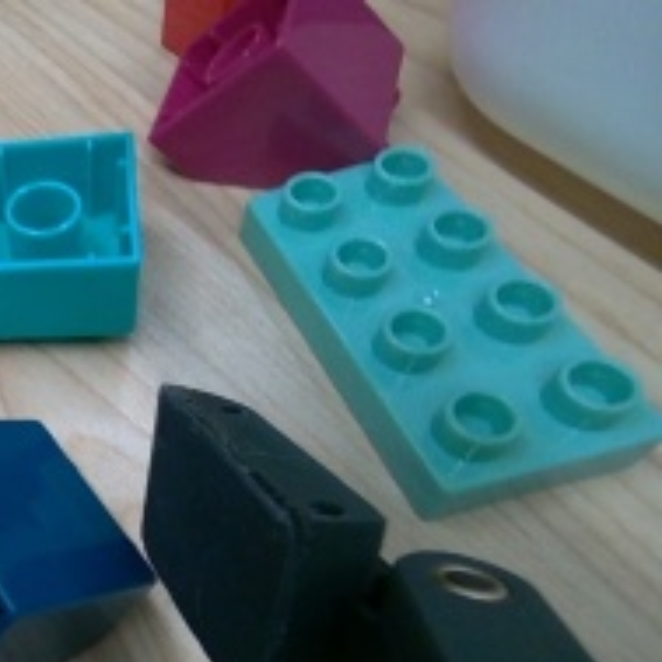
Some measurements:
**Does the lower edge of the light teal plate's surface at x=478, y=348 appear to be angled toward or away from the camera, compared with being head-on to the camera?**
toward

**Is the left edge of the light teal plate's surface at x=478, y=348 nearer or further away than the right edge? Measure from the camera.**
nearer

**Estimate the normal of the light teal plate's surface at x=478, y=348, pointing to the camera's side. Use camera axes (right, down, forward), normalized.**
[0.20, -0.60, -0.77]

